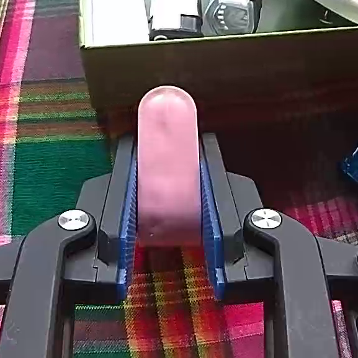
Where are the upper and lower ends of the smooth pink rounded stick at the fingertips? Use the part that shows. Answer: 168,85 and 164,246
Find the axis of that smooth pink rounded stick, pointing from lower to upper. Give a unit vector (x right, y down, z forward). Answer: [0.01, -0.98, 0.20]
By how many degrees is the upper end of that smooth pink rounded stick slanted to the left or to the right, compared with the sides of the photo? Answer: To the right by 2°
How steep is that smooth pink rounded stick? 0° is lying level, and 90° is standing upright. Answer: 9°
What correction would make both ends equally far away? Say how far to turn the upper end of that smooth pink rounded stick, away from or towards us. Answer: Turn it towards us by 14°
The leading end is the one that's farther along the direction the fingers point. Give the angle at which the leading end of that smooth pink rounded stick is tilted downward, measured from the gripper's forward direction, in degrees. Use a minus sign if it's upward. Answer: -43
